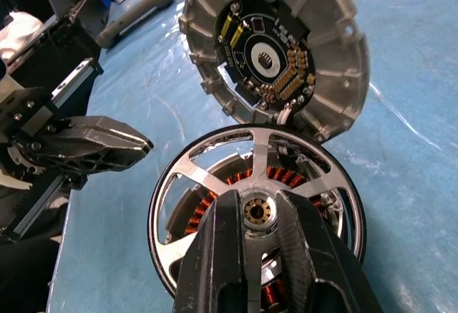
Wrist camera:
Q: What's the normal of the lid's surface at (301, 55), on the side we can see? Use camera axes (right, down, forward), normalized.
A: [-0.73, 0.51, -0.45]
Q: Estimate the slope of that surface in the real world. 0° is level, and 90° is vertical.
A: 69 deg.
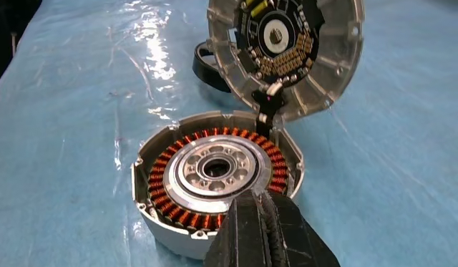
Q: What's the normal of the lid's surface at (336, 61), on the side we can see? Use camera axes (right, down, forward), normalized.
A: [-0.70, 0.31, -0.65]
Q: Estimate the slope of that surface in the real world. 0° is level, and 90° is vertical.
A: 76 deg.
